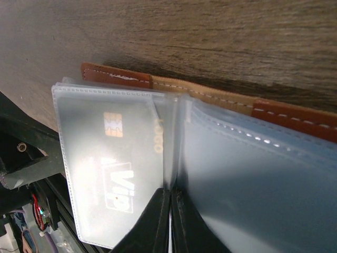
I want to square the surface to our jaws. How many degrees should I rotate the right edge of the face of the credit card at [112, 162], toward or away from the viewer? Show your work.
Normal (right, down, forward): x=-0.26, y=0.36, z=-0.89
Line between the fingertips: x=1.00, y=0.00, z=-0.01
Result: Turn it away from the viewer by 15 deg.

